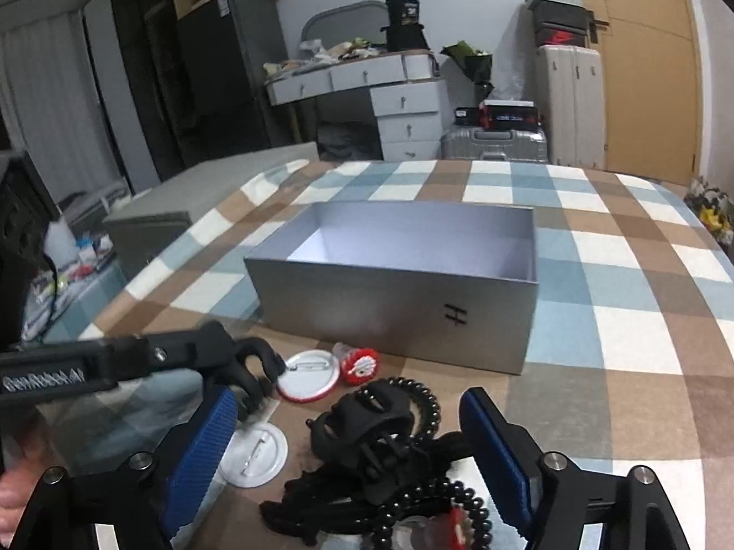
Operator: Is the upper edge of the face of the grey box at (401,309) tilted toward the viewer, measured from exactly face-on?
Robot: Yep
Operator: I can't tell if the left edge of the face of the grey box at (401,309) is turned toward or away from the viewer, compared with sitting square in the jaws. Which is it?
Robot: Away
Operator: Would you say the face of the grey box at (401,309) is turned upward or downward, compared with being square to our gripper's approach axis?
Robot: Down
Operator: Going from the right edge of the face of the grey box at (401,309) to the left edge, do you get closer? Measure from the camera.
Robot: Nope
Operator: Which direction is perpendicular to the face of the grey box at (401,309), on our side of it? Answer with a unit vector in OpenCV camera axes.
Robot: [-0.41, 0.53, -0.74]
